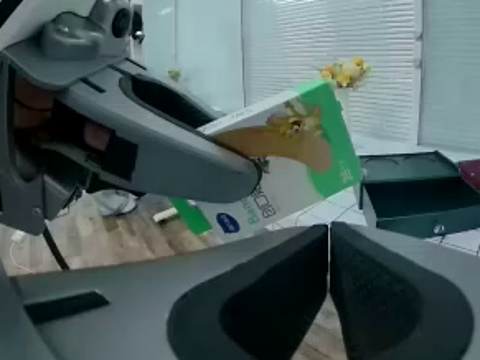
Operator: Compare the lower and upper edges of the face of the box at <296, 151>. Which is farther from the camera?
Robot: Lower
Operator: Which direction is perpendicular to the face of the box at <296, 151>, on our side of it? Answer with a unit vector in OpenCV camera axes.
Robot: [-0.03, 0.44, -0.90]
